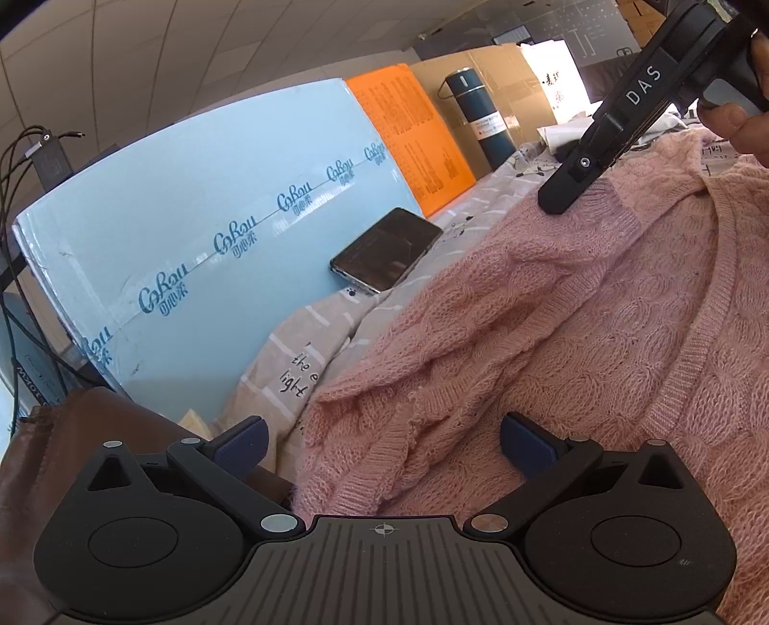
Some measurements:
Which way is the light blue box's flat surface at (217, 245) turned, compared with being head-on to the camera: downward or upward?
Upward.
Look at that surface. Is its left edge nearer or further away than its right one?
Nearer.
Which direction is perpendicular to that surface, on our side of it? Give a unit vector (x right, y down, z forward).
[0.71, -0.16, -0.69]
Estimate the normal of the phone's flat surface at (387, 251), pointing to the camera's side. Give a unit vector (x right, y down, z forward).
[0.19, -0.65, -0.74]
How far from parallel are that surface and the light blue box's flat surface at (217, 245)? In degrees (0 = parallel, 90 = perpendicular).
42 degrees.
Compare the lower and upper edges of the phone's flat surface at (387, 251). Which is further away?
The upper edge.
